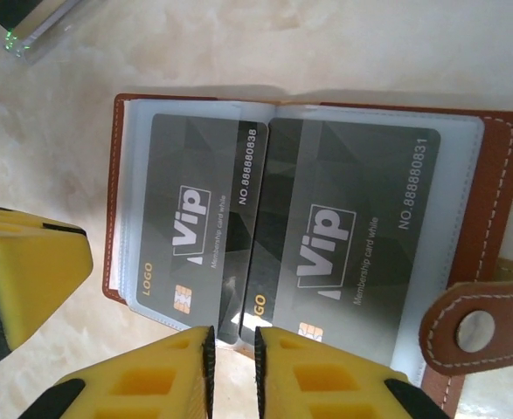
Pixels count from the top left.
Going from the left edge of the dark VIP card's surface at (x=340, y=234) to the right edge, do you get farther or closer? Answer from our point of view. Closer
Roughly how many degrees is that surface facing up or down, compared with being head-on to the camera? 9° down
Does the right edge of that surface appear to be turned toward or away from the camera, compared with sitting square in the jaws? Toward the camera
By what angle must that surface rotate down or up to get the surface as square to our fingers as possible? Turn it 20° down
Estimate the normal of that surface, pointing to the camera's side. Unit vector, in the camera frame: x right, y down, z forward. [-0.40, 0.08, -0.91]
